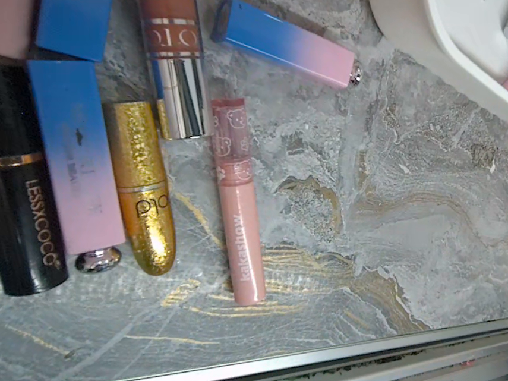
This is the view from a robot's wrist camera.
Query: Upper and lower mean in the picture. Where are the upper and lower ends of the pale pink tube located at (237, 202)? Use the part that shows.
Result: (225, 99) and (249, 305)
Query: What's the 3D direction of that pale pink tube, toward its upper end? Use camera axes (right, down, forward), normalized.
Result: [-0.11, -0.96, -0.26]
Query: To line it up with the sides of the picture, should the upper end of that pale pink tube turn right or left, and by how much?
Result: Turn it right by 7 degrees
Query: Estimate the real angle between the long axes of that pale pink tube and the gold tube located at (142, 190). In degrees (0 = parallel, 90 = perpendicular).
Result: 2 degrees
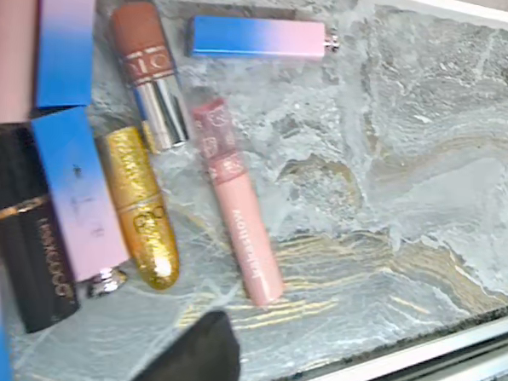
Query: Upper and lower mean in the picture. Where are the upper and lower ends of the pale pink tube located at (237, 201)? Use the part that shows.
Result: (205, 103) and (270, 303)
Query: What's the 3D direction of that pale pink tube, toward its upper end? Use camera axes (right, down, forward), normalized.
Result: [-0.35, -0.93, -0.13]
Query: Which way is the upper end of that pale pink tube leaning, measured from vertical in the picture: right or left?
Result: Left
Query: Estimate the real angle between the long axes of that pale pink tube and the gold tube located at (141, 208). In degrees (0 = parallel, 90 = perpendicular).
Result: 2 degrees
